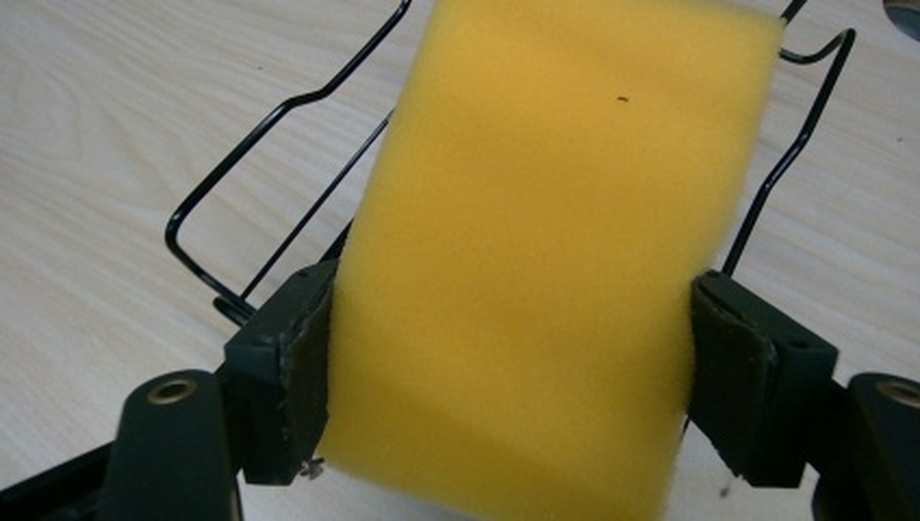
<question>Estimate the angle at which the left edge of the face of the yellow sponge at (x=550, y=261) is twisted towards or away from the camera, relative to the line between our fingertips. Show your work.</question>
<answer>Normal (right, down, forward): [-0.01, -0.06, -1.00]
Line between the fingertips: [1.00, 0.01, 0.01]
Result: 1° away</answer>
